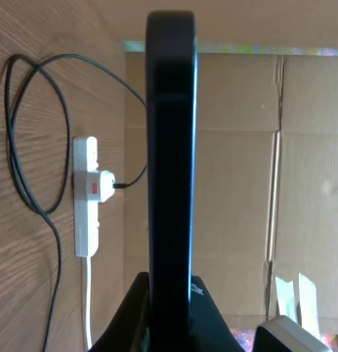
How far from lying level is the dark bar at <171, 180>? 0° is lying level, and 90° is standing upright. 0 degrees.
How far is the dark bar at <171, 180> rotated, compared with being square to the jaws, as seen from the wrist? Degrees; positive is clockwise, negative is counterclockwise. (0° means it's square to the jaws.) 0
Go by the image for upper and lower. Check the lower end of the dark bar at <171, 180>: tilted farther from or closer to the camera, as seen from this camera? Farther.
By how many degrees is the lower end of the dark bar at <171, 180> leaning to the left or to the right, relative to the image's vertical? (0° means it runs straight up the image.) 0 degrees.
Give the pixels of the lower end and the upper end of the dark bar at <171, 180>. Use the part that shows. <171, 351> and <171, 11>
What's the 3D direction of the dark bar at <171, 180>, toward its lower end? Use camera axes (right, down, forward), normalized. x=0.00, y=0.95, z=0.32
